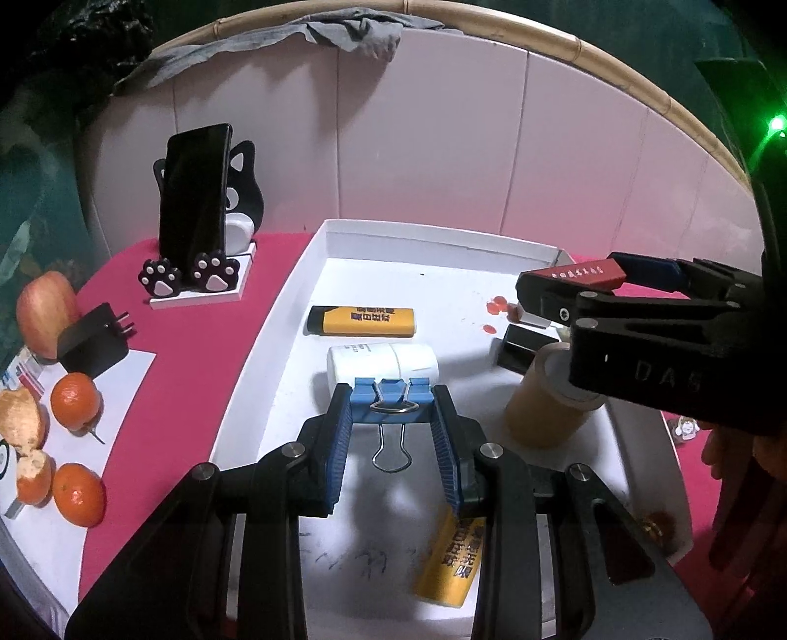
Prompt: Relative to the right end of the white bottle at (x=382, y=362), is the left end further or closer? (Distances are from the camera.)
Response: Closer

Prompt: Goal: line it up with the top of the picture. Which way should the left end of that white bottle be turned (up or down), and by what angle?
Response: Turn it 3 degrees up

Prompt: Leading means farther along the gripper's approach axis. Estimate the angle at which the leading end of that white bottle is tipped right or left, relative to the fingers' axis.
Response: 72 degrees right

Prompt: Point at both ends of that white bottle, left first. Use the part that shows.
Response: (x=326, y=364) and (x=438, y=359)

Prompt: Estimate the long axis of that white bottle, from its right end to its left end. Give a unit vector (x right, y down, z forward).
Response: x=-0.94, y=0.00, z=-0.34

